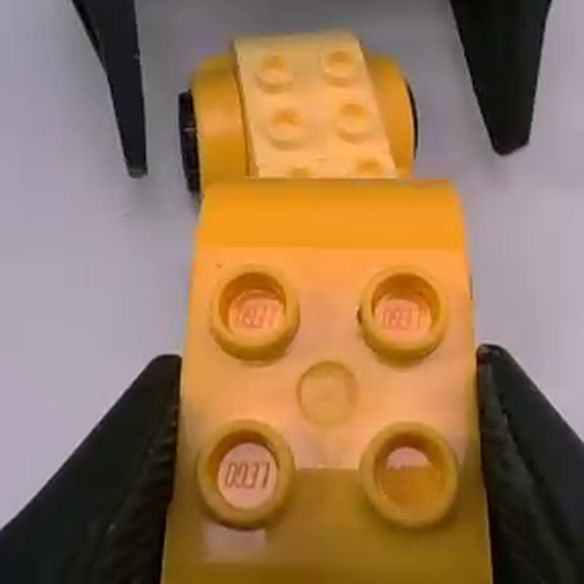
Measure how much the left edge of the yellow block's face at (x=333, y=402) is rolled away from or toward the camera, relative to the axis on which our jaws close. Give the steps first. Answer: Normal (right, down, forward): x=-0.02, y=-0.20, z=-0.98
Line between the fingertips: x=1.00, y=0.00, z=-0.05
Result: 1 degree toward
